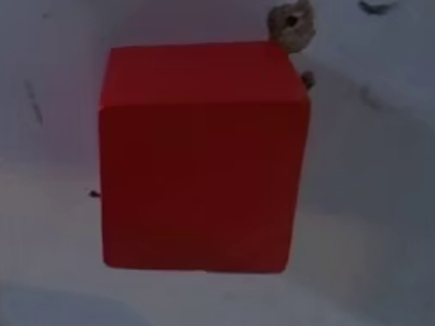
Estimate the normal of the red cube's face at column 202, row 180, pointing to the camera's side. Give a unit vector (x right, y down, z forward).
x=0.06, y=0.39, z=-0.92
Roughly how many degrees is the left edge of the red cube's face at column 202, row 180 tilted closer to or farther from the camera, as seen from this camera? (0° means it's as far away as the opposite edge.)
closer by 3 deg
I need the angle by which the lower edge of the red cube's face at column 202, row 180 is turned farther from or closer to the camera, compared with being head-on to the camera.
farther by 25 deg
